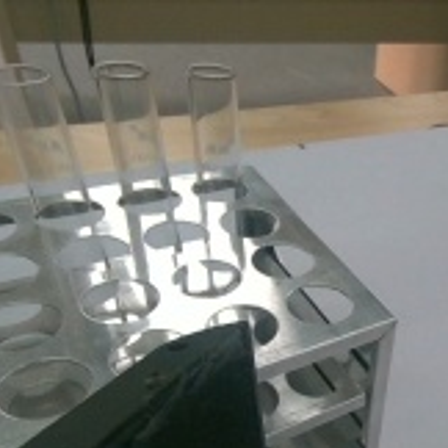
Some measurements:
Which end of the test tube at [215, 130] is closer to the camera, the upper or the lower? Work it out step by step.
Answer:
Ends: upper [209, 64]; lower [221, 192]
Axis, lower to upper (right, down, forward): (-0.04, -0.83, -0.56)
Result: upper
